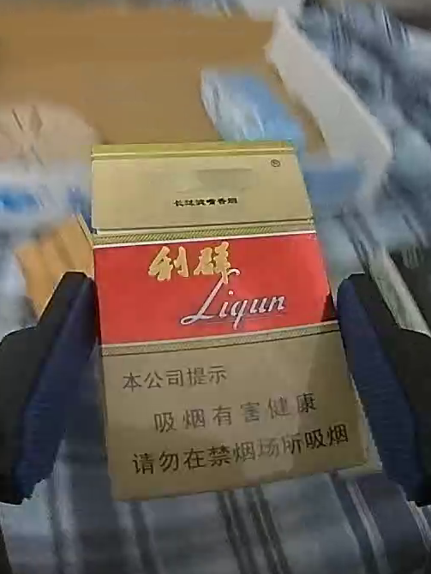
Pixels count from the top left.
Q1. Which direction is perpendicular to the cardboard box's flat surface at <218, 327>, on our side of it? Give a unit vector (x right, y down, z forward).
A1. x=0.12, y=-0.30, z=-0.95

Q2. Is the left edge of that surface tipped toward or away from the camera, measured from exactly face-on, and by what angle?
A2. 7° toward the camera

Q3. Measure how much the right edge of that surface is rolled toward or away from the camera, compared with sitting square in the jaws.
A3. 6° away from the camera

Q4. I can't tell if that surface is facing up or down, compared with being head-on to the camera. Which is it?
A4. up

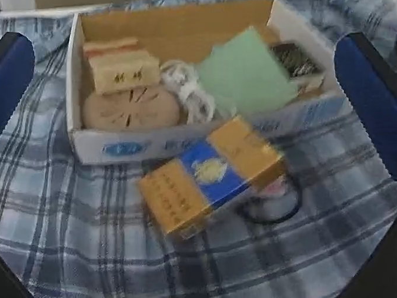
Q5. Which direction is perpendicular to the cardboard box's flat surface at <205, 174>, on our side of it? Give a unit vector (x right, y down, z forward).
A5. x=-0.32, y=-0.54, z=-0.78

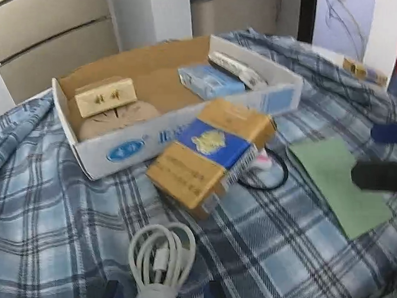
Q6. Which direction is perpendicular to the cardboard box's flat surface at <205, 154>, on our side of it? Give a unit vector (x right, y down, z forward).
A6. x=-0.34, y=-0.60, z=-0.73

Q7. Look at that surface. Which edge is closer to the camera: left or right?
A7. the right edge

